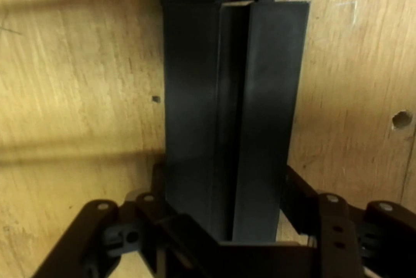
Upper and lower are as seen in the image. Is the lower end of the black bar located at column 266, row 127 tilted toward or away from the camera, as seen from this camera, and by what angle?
away from the camera by 20°
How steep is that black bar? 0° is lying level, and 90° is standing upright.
0°
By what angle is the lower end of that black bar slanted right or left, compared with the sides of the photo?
left by 7°
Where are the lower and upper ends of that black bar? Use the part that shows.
column 252, row 244 and column 280, row 1
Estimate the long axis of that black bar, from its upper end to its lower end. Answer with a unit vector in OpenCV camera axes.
(-0.04, 0.94, 0.35)
